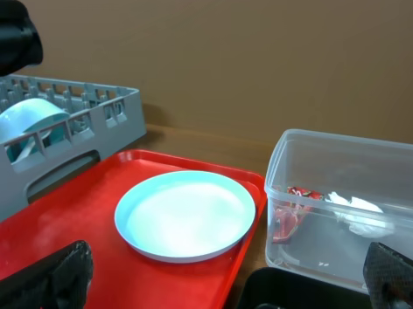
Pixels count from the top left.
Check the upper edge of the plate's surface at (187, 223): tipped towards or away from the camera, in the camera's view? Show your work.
Normal (right, down, forward): (-0.01, -0.88, -0.47)
Result: Away.
